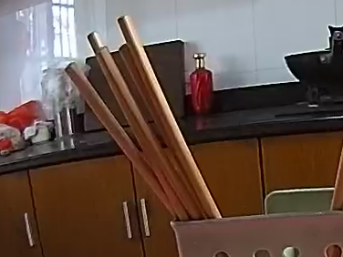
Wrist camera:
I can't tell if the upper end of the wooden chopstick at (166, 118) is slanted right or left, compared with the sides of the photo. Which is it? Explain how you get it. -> Ends: upper (123, 15); lower (214, 219)
Result: left
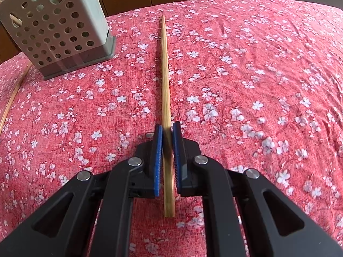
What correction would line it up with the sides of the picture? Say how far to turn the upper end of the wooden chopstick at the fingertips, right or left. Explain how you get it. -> Ends: upper (163, 15); lower (170, 217)
Result: turn it right by 2 deg
